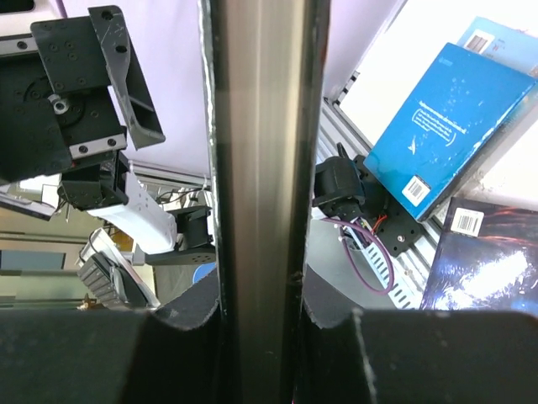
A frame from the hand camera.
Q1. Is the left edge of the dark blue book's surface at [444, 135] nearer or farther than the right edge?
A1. Farther

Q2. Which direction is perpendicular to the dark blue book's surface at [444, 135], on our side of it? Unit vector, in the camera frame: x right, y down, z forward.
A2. [-0.84, -0.14, -0.53]

